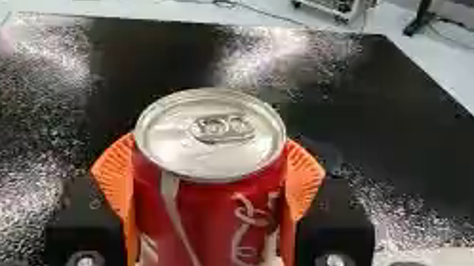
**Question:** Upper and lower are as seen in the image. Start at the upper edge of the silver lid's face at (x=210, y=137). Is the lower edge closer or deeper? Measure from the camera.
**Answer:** Closer

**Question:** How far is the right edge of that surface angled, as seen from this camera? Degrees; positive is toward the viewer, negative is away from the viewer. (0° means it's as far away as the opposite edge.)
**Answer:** -4

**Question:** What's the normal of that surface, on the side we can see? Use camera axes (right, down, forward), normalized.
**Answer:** x=0.08, y=-0.76, z=-0.64

